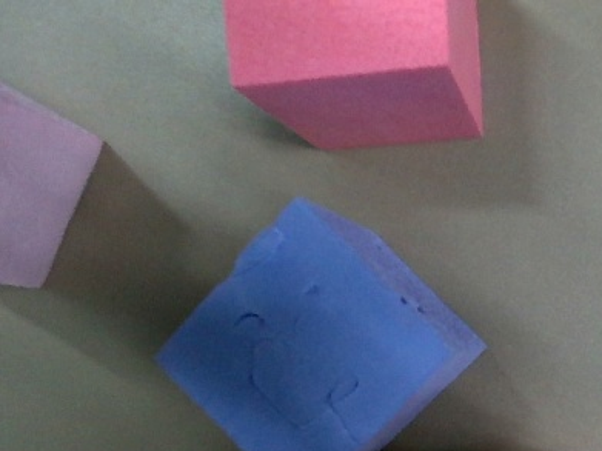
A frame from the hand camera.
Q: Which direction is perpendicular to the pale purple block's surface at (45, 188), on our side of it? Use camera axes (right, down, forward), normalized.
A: (0.85, 0.37, -0.39)
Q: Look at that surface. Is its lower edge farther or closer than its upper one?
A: Farther.
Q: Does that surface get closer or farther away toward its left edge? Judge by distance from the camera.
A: Closer.
